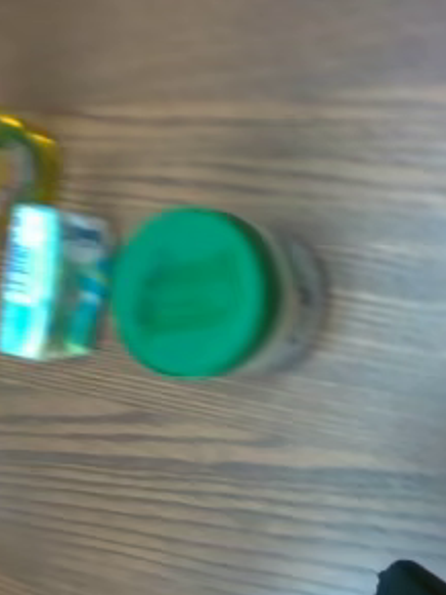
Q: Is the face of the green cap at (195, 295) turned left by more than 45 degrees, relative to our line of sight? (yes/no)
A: No
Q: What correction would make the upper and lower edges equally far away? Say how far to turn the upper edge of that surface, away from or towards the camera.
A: Turn it 2 degrees towards the camera
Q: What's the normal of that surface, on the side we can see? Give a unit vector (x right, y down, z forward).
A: [-0.39, -0.03, -0.92]
